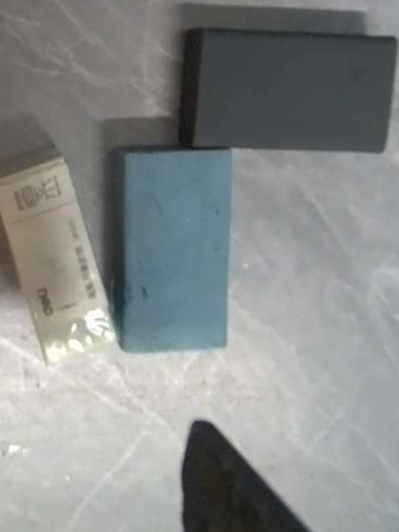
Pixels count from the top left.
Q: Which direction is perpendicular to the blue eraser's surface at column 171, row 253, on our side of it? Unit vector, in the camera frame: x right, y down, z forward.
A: (0.37, 0.32, -0.87)
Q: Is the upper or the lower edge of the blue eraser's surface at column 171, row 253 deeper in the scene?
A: lower
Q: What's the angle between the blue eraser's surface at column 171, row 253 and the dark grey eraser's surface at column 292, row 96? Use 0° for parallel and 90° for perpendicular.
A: 1°
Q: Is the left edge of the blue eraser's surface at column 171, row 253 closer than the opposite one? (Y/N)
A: Y
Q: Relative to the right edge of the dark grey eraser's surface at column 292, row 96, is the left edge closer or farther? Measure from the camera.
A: closer
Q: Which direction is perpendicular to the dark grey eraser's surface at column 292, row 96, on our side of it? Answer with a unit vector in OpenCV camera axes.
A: (0.36, 0.34, -0.87)
